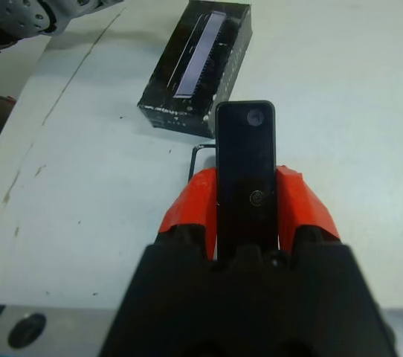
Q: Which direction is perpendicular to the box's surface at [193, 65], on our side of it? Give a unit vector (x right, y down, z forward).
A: (-0.25, -0.38, -0.89)
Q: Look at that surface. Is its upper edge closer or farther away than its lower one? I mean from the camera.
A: farther away
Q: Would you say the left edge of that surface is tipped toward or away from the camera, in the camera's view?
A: away
